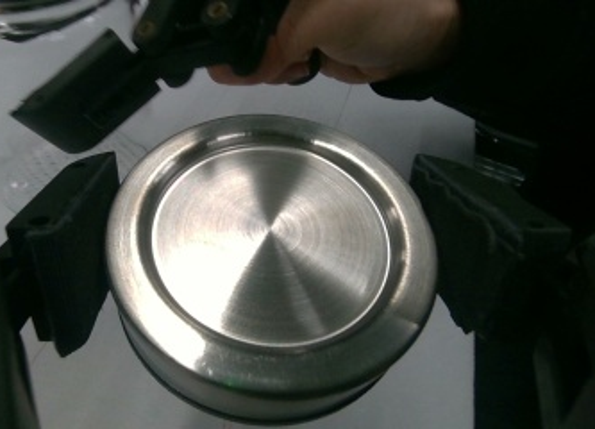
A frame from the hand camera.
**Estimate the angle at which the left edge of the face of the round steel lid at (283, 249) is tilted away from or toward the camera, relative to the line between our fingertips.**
1 degree toward

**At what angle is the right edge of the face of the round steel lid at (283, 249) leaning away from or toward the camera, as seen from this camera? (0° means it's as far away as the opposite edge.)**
7 degrees away

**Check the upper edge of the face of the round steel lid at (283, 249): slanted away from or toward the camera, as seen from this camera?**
away

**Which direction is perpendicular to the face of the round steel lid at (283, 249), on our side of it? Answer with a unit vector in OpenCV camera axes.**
[0.15, -0.50, -0.85]

